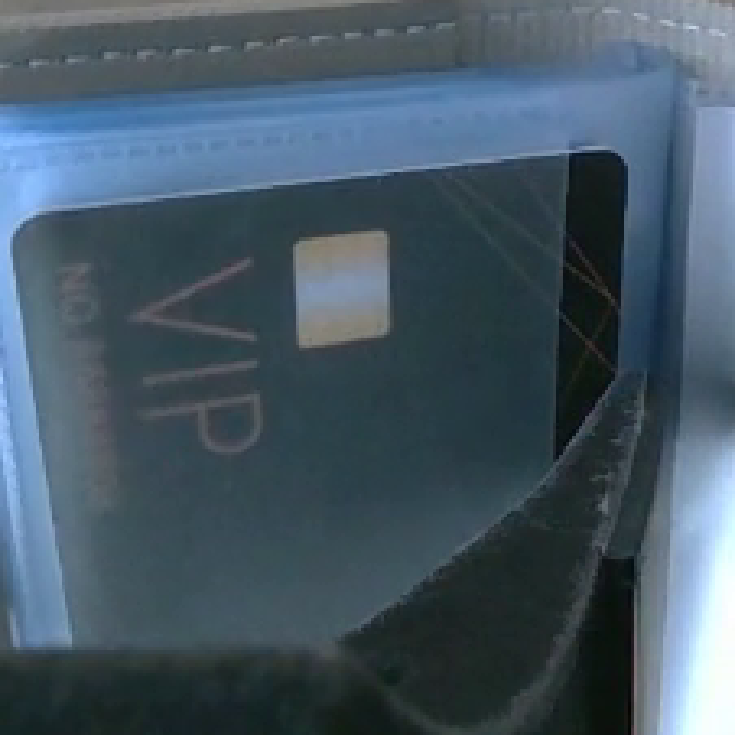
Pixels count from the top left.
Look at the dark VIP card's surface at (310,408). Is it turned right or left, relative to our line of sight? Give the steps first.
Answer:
Normal (right, down, forward): [0.35, 0.41, -0.84]
Result: Right.
